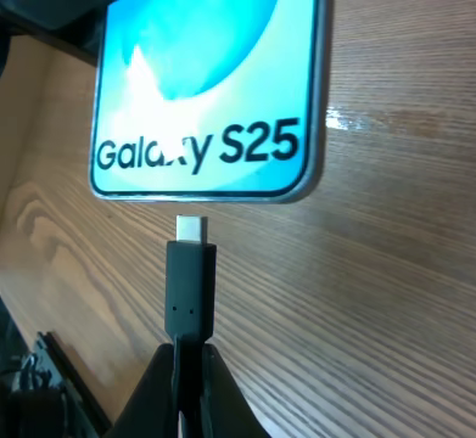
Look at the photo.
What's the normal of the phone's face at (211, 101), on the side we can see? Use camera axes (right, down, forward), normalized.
[-0.48, -0.09, -0.87]
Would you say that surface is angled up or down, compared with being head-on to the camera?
Up
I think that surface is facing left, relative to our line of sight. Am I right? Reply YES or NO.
YES
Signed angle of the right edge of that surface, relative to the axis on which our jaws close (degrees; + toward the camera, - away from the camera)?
35
